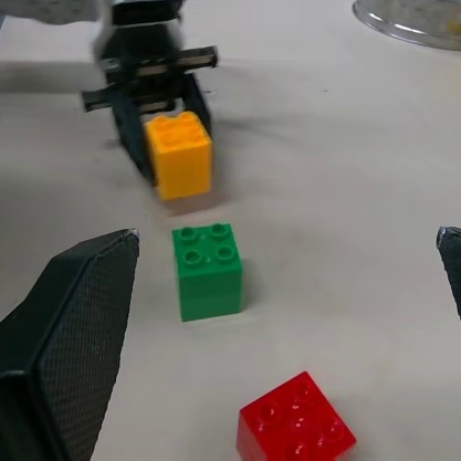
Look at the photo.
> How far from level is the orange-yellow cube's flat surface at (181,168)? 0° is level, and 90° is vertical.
87°
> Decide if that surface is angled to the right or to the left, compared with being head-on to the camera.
right
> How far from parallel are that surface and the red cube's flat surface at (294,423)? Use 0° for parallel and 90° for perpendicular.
85°
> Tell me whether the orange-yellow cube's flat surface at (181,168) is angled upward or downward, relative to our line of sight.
down
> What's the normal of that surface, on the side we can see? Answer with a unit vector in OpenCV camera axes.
x=0.29, y=0.72, z=-0.63
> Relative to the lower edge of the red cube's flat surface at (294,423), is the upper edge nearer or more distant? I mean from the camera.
more distant
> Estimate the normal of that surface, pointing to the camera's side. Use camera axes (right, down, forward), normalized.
x=-0.02, y=-0.71, z=-0.70
